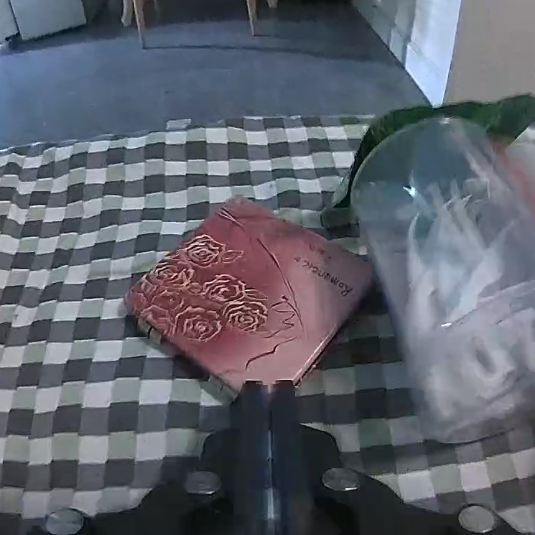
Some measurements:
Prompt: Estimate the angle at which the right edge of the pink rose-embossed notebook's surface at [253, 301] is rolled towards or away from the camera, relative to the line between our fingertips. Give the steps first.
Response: Normal (right, down, forward): x=-0.03, y=-0.62, z=-0.78
Line between the fingertips: x=1.00, y=0.01, z=0.03
Result: 3 degrees towards

